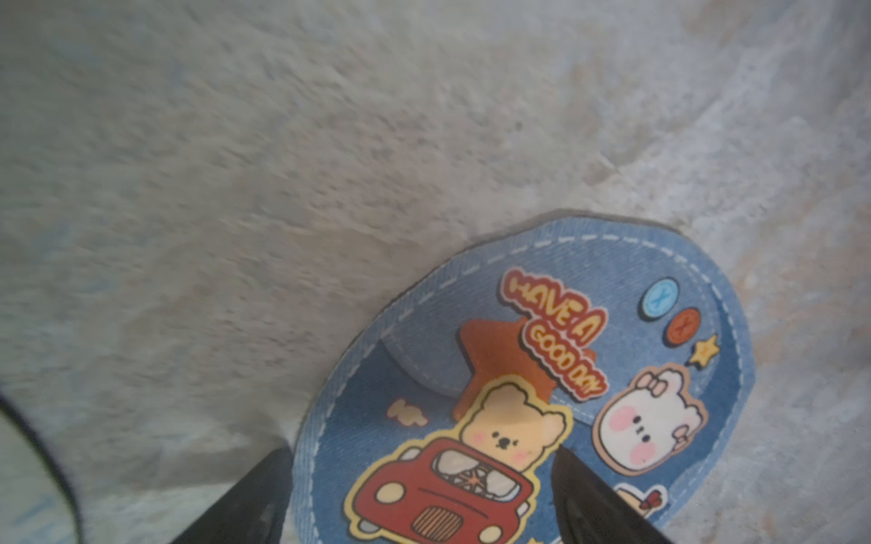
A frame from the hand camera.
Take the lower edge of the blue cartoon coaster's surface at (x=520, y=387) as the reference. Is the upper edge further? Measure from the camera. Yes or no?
no
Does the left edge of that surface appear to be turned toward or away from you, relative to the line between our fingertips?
toward me
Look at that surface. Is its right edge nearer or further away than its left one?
further away
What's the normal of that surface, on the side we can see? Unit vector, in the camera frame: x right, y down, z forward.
[0.22, 0.31, -0.92]
